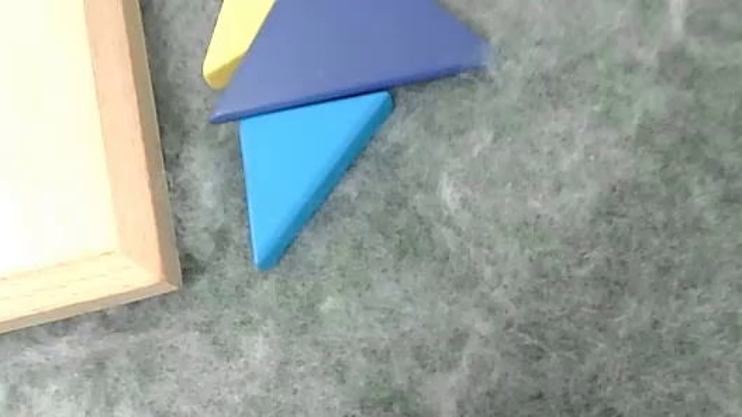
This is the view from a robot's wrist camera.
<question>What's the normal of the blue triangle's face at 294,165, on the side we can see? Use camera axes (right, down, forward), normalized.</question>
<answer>x=-0.16, y=-0.27, z=-0.95</answer>
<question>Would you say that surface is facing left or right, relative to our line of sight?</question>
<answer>Left</answer>
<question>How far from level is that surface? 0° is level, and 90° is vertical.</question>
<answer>1 deg</answer>
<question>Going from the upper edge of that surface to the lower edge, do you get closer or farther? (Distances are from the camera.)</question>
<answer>Closer</answer>
